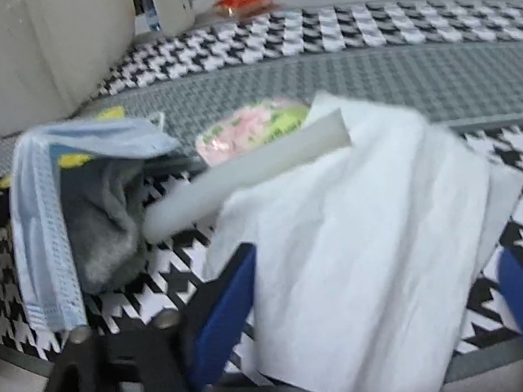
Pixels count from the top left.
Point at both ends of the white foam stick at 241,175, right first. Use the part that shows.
346,123 and 141,230
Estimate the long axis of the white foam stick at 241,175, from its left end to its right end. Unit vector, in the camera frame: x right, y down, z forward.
[0.86, -0.43, -0.28]
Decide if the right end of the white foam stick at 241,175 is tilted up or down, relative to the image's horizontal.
Up.
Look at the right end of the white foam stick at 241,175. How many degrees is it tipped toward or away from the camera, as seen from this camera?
20 degrees toward.
